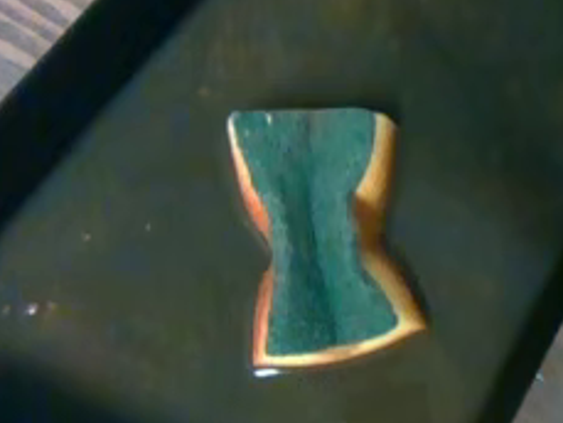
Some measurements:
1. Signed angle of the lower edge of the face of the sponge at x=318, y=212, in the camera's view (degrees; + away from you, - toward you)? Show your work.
Normal (right, down, forward): (-0.07, -0.22, -0.97)
Result: -13
